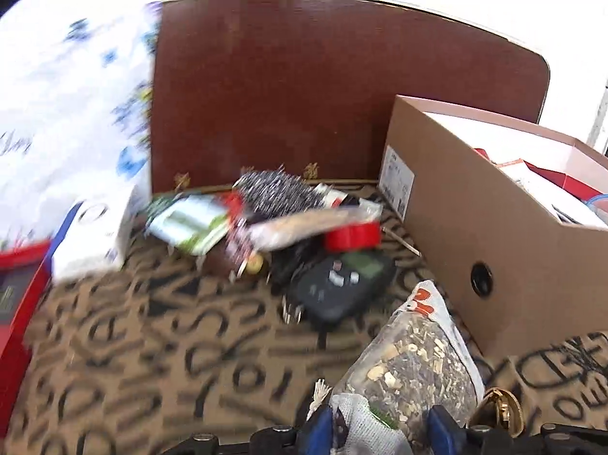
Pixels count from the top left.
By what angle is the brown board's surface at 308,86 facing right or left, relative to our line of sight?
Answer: 10° right
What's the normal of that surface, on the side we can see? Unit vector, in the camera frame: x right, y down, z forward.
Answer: x=0.18, y=0.47, z=-0.87
